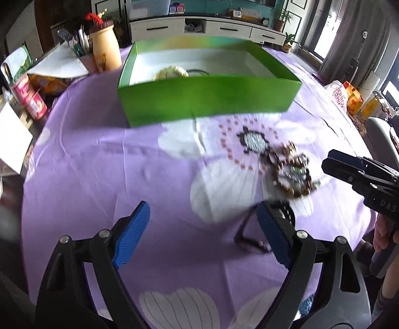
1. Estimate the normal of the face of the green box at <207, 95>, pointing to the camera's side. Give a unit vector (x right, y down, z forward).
(0.23, 0.87, -0.43)
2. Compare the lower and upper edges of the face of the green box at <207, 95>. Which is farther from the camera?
Lower
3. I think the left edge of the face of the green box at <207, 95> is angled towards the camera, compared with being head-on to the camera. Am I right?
Yes
